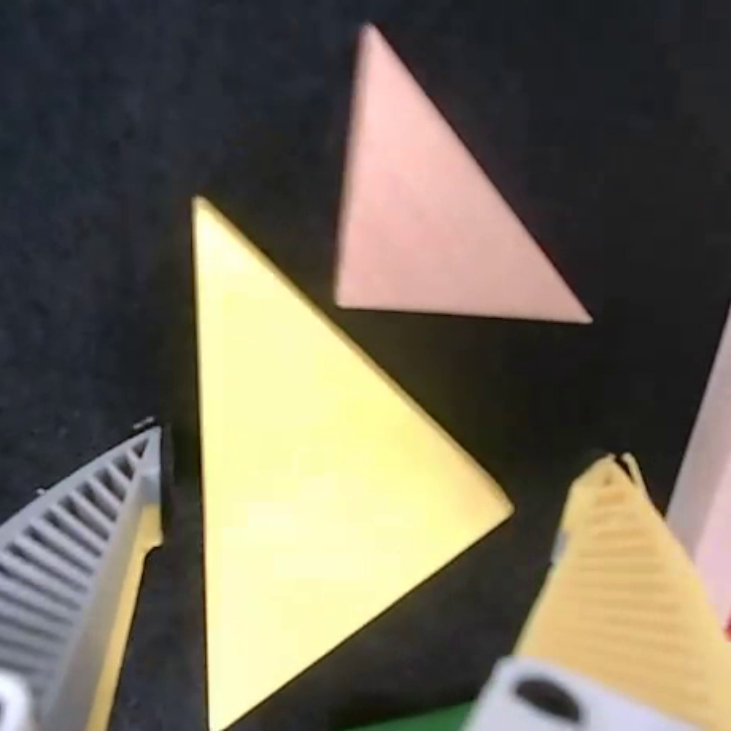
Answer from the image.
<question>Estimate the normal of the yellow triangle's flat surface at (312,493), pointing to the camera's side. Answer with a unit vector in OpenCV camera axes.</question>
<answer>[0.19, 0.40, -0.90]</answer>
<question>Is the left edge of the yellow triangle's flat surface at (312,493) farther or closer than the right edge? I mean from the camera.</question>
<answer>closer</answer>
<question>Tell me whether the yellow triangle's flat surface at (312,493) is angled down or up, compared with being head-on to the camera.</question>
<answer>down</answer>
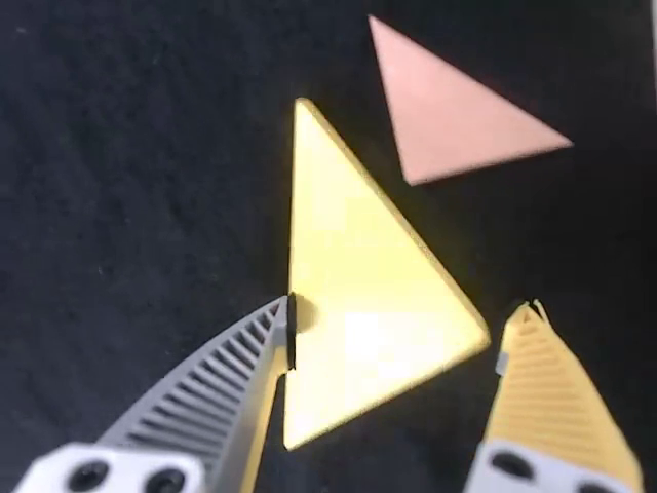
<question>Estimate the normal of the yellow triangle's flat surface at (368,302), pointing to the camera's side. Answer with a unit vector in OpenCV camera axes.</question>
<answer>[-0.16, 0.33, -0.93]</answer>
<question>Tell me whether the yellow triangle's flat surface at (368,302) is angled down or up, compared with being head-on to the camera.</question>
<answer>down</answer>
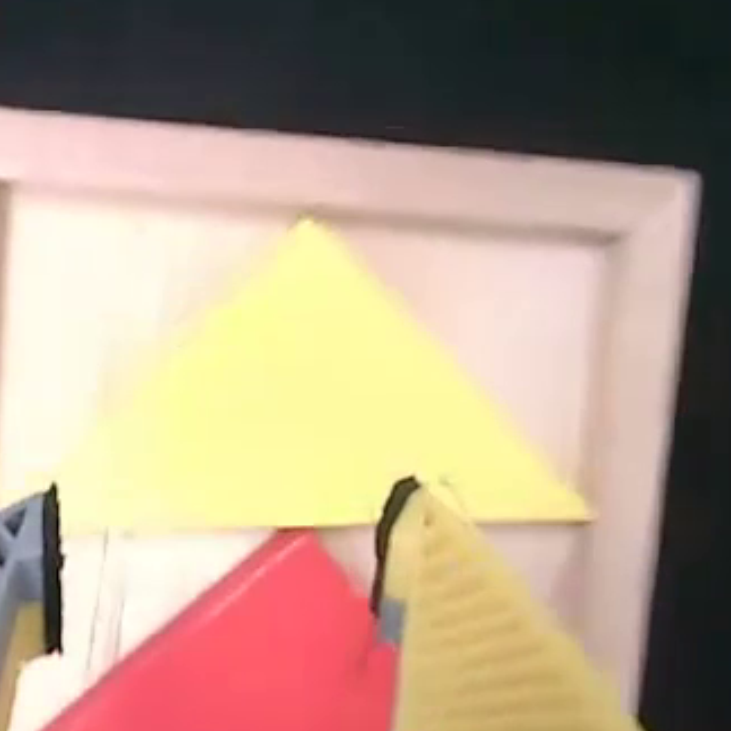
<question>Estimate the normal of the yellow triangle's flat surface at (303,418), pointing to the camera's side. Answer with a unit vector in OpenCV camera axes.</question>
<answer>[0.28, 0.08, -0.96]</answer>
